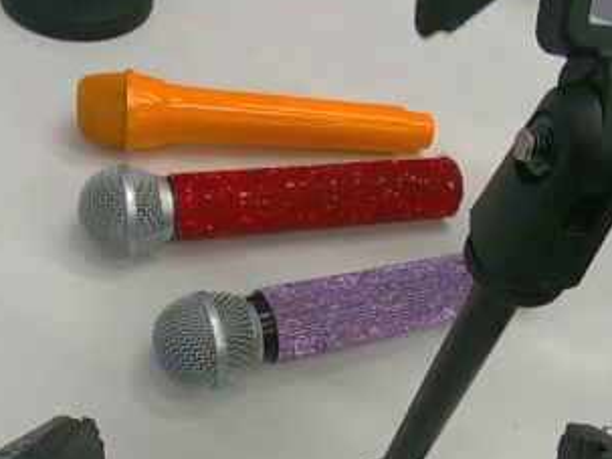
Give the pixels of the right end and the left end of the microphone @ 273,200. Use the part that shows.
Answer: 461,183 and 78,218
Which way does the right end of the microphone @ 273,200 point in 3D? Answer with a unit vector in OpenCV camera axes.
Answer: x=0.93, y=-0.10, z=0.35
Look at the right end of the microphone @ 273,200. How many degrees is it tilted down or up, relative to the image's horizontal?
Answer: 5° up
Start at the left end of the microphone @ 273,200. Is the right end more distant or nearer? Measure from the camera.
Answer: more distant
